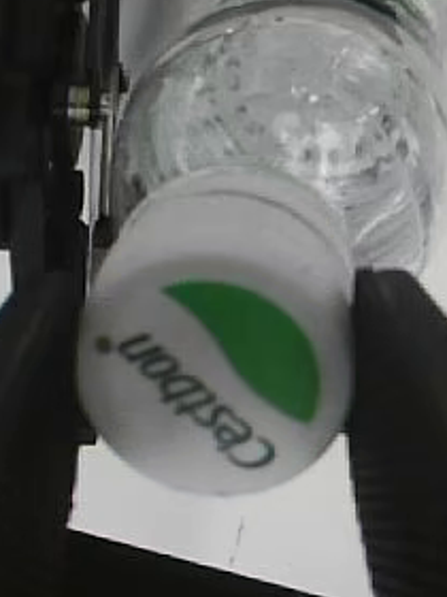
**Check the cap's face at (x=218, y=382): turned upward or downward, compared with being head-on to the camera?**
downward

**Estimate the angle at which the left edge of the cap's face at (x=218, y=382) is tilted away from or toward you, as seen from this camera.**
6 degrees away from me

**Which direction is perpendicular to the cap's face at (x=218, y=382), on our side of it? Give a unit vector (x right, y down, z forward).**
[-0.09, 0.40, -0.91]

